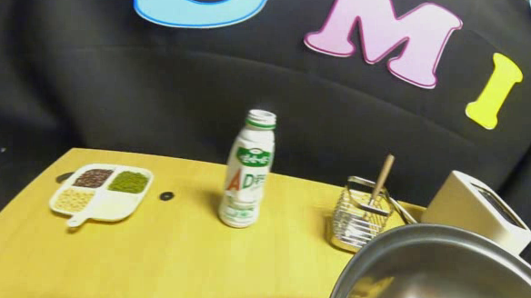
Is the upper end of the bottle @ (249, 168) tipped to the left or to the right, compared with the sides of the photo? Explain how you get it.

Ends: upper (264, 110); lower (235, 227)
Result: Right.

